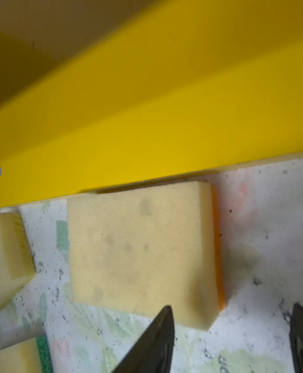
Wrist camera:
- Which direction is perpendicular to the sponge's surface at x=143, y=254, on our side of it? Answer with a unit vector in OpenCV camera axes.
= (-0.72, -0.02, -0.69)
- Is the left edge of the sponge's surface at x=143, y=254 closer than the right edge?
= no
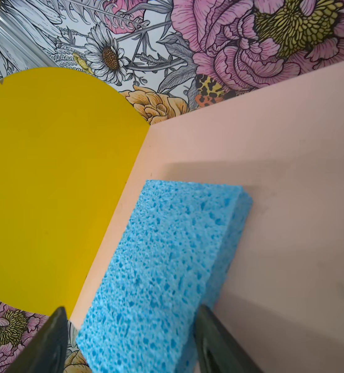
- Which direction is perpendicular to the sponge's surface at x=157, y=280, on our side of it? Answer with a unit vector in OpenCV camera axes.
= (-0.51, -0.48, -0.71)
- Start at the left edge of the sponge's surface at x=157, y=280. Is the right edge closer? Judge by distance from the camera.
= yes
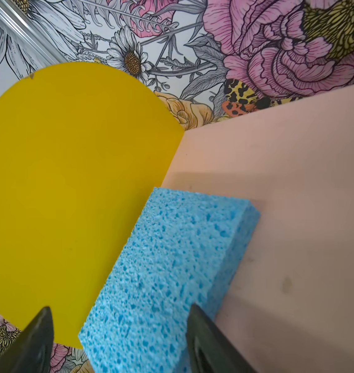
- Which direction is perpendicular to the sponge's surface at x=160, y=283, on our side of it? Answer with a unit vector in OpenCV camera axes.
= (-0.54, -0.53, -0.65)
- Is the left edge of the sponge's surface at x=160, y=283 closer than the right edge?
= no
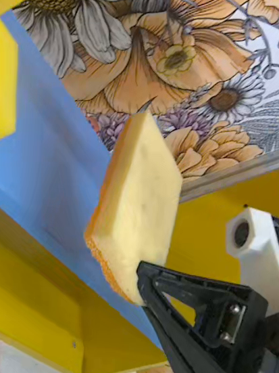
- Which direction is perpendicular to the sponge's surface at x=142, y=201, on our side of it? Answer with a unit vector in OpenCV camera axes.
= (0.88, -0.13, -0.46)
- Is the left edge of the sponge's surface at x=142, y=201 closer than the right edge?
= yes
